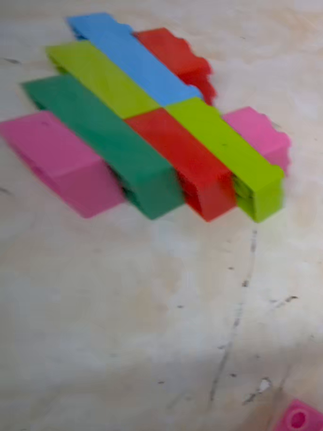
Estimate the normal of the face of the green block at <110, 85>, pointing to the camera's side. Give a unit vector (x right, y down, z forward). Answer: x=-0.19, y=-0.54, z=-0.82
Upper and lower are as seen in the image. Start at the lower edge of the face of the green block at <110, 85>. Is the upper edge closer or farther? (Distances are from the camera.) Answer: Farther.
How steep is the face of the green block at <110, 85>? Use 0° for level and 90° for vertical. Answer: 0°.
